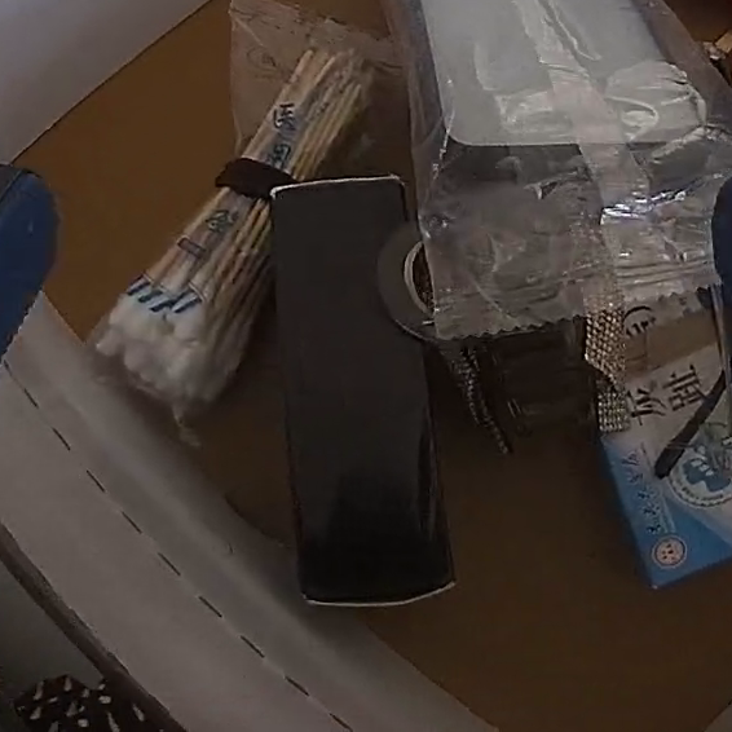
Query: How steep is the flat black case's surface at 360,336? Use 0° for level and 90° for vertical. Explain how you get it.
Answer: Normal (right, down, forward): x=-0.10, y=-0.19, z=-0.98
Up: x=-0.03, y=-0.17, z=-0.98
Result: 4°.
